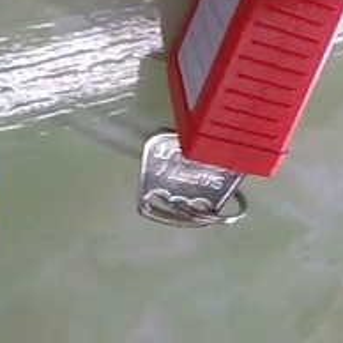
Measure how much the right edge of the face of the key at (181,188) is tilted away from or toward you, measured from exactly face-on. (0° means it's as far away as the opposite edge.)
Away by 7°.
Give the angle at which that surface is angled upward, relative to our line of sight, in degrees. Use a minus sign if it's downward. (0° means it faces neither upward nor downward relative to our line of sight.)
-36
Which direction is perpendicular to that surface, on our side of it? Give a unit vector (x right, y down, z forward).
[0.08, 0.57, -0.82]
